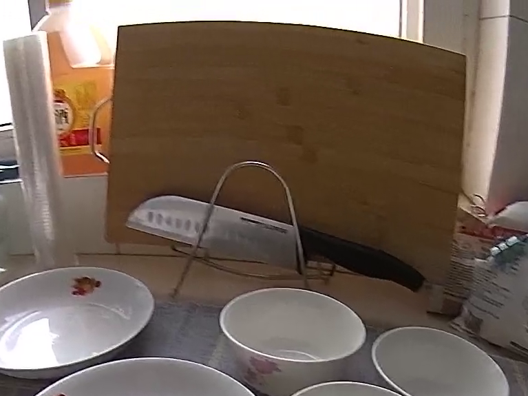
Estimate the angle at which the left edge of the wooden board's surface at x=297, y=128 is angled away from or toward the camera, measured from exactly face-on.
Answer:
away from the camera by 1 degree
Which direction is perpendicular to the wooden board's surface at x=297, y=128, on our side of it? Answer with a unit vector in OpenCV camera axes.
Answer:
[-0.09, -0.05, -1.00]
